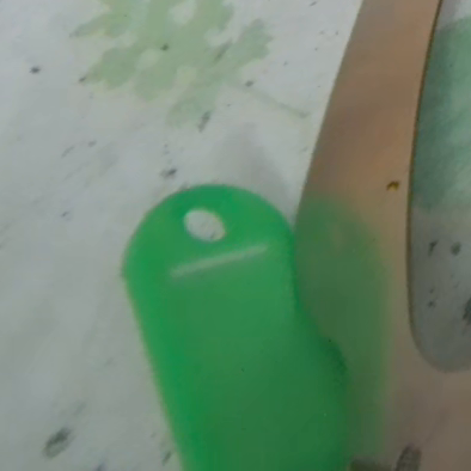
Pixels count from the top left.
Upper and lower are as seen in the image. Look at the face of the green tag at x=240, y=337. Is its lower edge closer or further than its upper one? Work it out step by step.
Normal (right, down, forward): [0.39, -0.47, -0.79]
Result: closer

